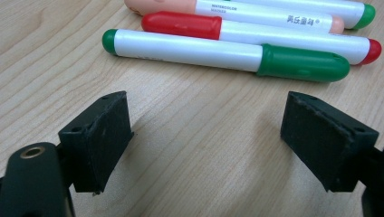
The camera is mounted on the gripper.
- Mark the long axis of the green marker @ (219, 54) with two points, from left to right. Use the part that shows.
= (102, 39) and (348, 72)
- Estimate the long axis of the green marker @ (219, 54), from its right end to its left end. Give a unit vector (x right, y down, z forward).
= x=-0.98, y=-0.16, z=0.08
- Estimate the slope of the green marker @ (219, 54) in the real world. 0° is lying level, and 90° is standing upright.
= 1°
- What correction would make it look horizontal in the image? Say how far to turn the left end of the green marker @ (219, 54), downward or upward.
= Turn it downward by 8°
